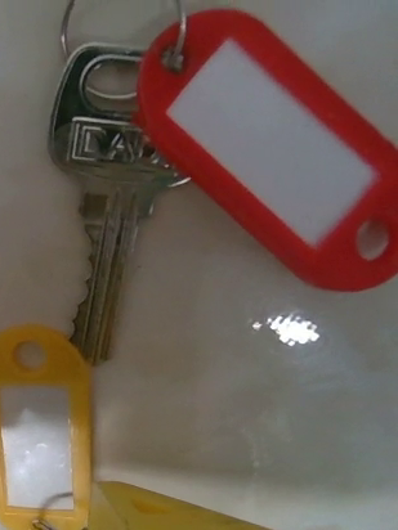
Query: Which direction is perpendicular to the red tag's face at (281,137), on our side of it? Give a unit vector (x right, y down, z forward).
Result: [0.37, -0.02, -0.93]
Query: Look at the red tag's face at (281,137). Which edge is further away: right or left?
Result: right
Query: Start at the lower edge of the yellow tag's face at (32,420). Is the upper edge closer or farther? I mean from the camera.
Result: closer
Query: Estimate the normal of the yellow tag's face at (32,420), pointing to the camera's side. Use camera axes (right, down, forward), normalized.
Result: [0.15, 0.28, -0.95]
